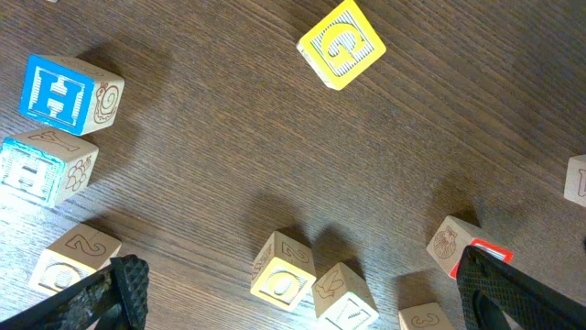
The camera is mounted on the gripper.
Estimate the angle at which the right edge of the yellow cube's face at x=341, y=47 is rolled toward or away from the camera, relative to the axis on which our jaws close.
away by 2 deg

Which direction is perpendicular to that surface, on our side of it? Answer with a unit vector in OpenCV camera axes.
[0.03, 0.30, -0.95]

